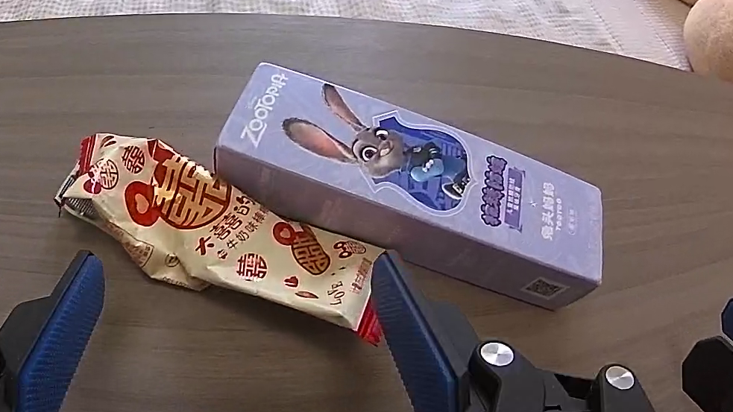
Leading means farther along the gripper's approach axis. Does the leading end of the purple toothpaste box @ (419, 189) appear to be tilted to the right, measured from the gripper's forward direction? No.
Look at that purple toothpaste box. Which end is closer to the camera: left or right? The left end.
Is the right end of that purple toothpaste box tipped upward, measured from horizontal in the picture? No.
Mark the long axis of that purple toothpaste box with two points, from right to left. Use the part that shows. (604, 268) and (228, 113)
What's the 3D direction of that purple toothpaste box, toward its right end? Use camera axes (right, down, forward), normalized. x=0.92, y=0.37, z=0.09
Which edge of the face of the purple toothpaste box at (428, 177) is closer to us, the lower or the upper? The lower edge.
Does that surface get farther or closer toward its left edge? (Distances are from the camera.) Closer.
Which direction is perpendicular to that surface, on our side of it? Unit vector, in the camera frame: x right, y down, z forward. x=0.24, y=-0.44, z=-0.86
